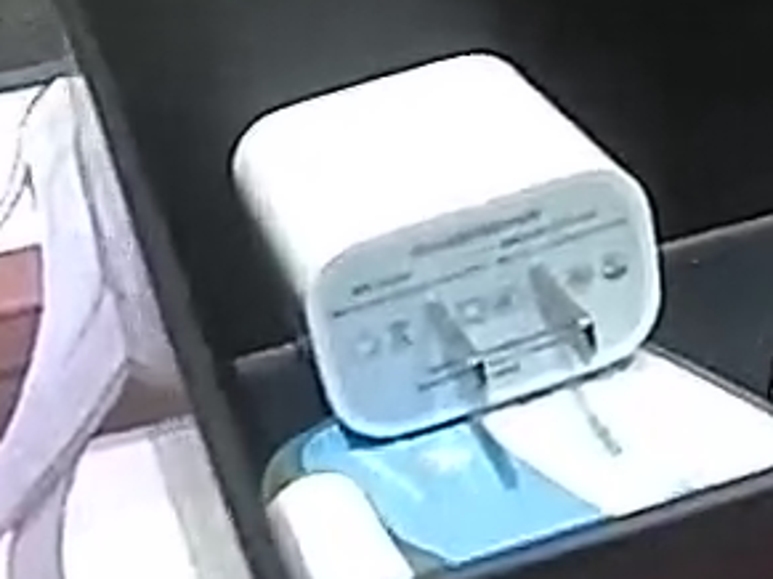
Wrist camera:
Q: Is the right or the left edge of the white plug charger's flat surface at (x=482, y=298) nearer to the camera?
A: left
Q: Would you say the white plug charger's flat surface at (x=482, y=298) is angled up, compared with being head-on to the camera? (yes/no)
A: no
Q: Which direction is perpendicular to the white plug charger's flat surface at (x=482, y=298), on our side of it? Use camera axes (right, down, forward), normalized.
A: (0.27, 0.41, -0.87)
